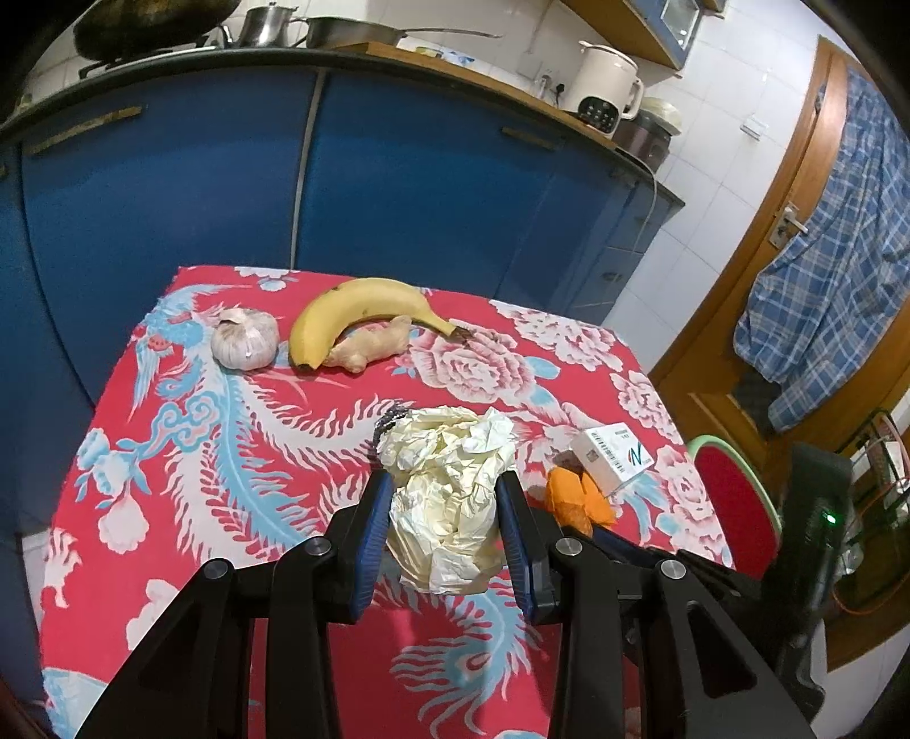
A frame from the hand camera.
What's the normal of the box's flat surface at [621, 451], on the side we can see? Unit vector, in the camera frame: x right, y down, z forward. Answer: (0.41, -0.73, -0.55)
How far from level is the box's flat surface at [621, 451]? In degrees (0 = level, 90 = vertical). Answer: 8°
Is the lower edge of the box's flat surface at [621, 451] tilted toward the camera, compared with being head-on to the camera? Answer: Yes
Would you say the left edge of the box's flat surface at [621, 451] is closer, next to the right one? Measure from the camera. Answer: Yes
